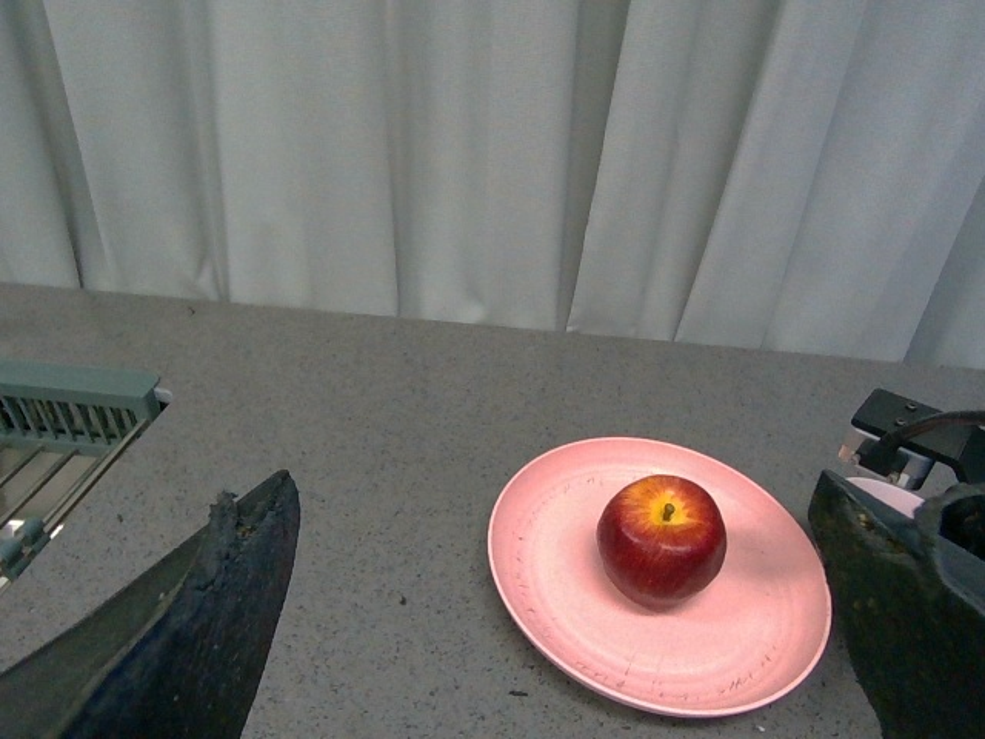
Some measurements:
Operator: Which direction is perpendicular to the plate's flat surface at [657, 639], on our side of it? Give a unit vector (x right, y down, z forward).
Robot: (0.04, -0.83, -0.56)
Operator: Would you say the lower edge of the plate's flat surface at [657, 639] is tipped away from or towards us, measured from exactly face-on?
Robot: towards
